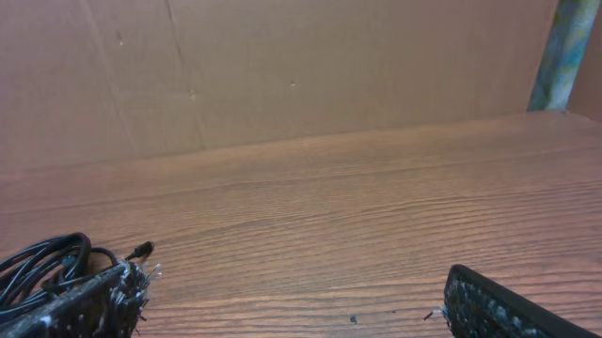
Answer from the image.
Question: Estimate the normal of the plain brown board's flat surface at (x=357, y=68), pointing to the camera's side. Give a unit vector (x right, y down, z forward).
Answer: [0.05, 0.48, -0.88]

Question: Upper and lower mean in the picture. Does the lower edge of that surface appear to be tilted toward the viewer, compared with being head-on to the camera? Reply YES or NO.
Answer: NO

